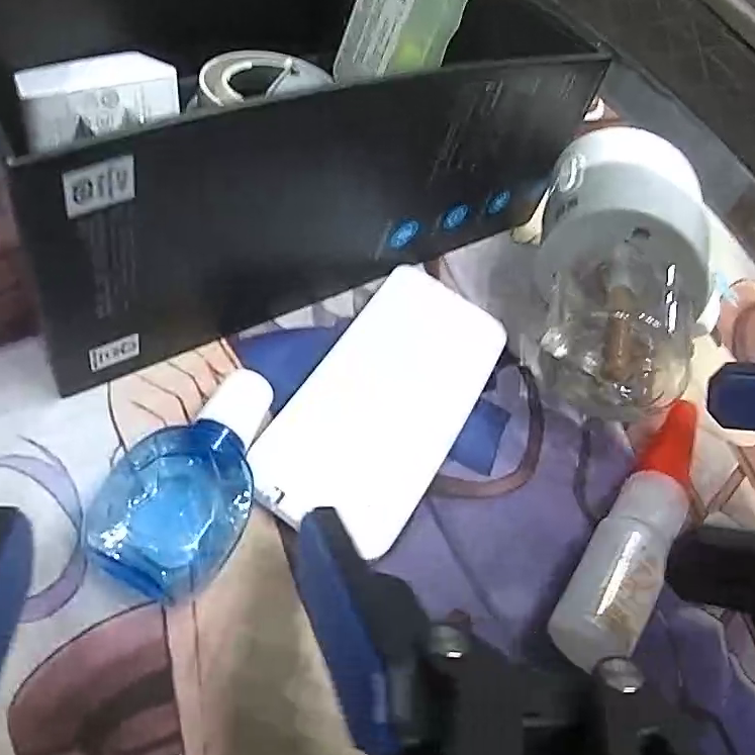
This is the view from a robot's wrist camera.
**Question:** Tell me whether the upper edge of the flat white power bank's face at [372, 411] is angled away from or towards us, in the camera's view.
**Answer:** Away from us

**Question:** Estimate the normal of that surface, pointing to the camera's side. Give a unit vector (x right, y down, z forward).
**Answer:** [0.31, -0.51, -0.80]

